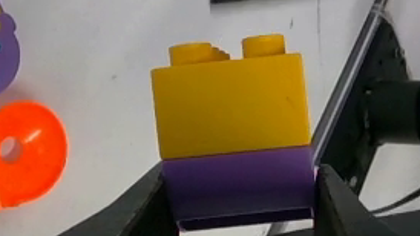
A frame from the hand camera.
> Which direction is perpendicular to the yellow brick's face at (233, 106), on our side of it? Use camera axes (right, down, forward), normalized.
(-0.11, 0.06, -0.99)
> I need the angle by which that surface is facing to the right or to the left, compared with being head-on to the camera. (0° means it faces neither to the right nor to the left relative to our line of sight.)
4° left
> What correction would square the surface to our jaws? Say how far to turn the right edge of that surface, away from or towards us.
0°
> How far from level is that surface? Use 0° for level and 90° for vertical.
55°
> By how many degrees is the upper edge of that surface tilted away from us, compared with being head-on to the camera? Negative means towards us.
-3
